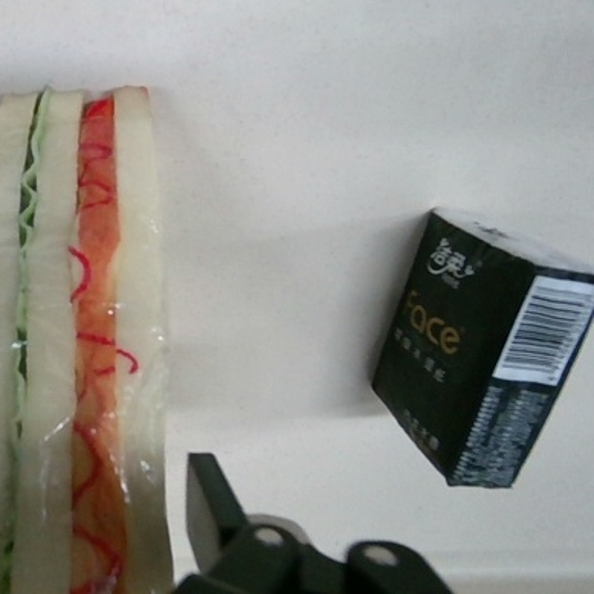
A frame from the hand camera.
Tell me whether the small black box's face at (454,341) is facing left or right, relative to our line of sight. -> left
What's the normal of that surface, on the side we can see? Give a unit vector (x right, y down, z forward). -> [-0.92, -0.12, -0.37]
